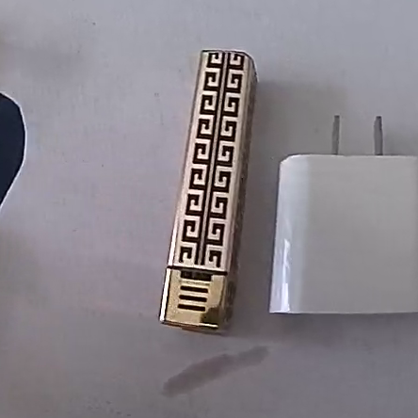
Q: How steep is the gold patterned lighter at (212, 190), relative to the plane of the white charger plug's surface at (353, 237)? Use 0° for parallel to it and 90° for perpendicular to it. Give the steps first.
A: Ends: lower (193, 329); upper (232, 50)
Axis, upper to lower (right, down, forward): (-0.14, 0.97, -0.19)
Other normal: (-0.12, -0.21, -0.97)
Result: 0°
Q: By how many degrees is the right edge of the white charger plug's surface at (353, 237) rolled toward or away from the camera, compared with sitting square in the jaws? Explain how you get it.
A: Normal (right, down, forward): (-0.12, -0.21, -0.97)
Line between the fingertips: (1.00, 0.02, -0.08)
Result: 2° toward the camera
